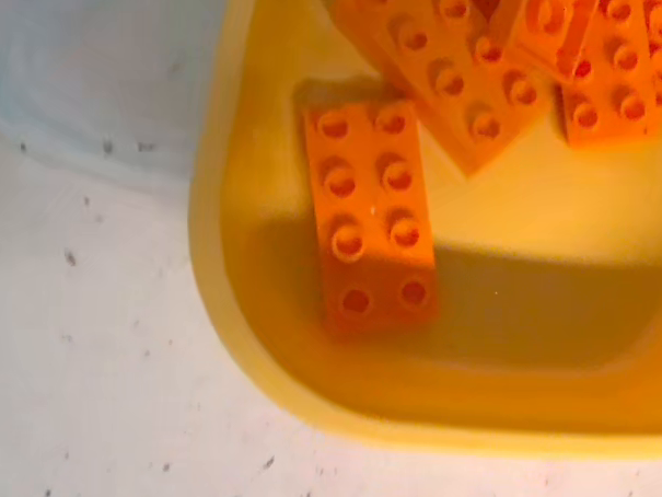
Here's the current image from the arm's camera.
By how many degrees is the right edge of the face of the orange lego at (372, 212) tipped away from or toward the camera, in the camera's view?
Away from the camera by 5 degrees.
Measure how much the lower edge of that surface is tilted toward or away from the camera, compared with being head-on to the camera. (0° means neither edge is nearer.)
Toward the camera by 9 degrees.
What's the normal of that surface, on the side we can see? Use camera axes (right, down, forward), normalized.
(0.03, -0.11, -0.99)
